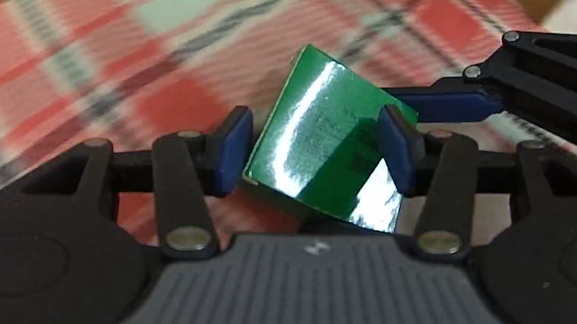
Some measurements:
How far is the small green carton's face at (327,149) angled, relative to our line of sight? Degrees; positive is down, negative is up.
-12

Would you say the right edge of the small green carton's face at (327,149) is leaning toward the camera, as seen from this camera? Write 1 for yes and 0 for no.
0

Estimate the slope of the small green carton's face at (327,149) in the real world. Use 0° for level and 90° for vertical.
14 deg

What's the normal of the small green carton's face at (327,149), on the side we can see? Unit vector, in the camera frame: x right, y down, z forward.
[0.28, -0.16, -0.95]

